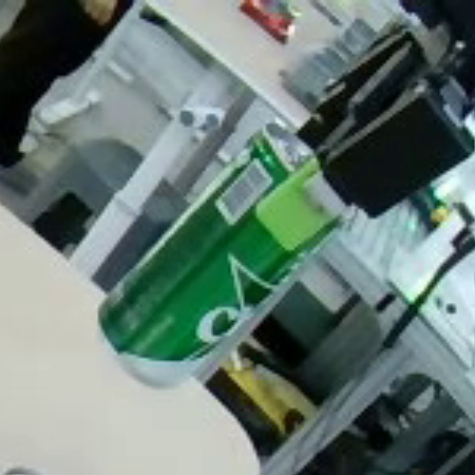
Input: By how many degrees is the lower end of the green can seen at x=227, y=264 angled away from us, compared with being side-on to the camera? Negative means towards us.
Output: 25
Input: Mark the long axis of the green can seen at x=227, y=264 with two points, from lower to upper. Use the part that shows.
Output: x=131, y=369 and x=318, y=159
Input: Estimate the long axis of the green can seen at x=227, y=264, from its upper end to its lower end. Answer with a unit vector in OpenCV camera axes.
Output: [-0.62, 0.67, 0.40]
